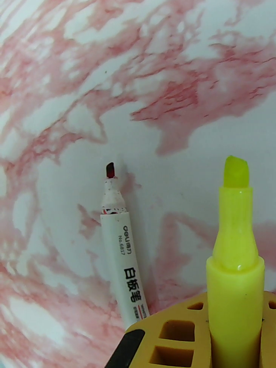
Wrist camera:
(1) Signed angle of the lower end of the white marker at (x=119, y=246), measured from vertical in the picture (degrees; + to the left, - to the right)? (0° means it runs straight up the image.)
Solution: -9
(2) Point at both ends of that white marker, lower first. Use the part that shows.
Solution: (x=137, y=327) and (x=110, y=161)
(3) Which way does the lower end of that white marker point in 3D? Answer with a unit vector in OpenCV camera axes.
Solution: [0.09, 0.99, -0.10]
